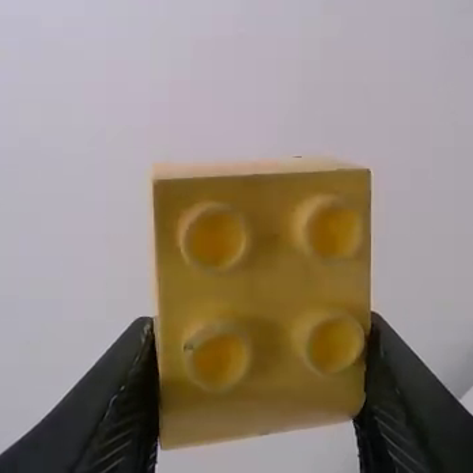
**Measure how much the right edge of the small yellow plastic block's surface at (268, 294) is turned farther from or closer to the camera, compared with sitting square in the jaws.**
farther from the camera by 5°

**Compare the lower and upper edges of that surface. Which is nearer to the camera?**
the upper edge

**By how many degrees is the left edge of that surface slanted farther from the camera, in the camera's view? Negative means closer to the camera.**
-8

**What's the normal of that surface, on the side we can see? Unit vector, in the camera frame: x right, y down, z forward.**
x=0.07, y=0.26, z=-0.96

